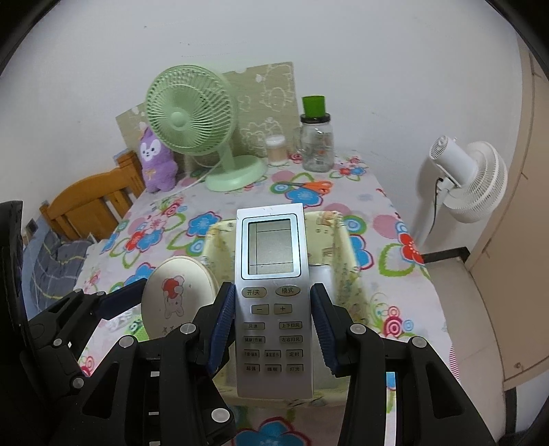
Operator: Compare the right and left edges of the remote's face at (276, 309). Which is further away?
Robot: The left edge.
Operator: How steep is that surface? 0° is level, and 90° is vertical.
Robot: 23°.
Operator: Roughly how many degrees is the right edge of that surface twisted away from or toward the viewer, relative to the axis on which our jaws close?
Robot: 9° toward the viewer.
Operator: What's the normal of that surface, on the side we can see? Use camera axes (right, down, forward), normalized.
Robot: x=-0.15, y=-0.42, z=-0.89
